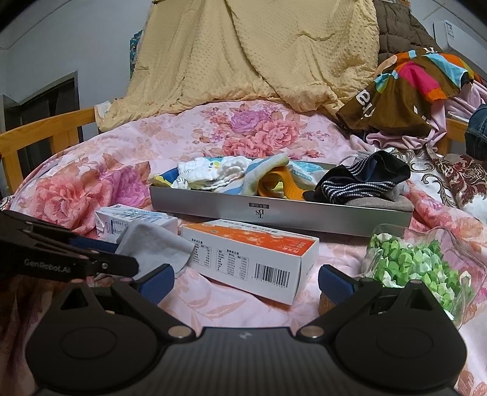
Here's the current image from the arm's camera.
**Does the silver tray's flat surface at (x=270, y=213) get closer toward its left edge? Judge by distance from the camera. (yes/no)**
no

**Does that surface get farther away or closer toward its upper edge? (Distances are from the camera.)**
closer

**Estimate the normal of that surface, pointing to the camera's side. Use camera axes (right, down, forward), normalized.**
x=-0.33, y=0.43, z=-0.84

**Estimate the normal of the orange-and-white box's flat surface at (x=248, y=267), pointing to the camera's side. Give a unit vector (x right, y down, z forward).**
x=-0.48, y=-0.01, z=-0.88

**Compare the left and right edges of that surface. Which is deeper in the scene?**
left

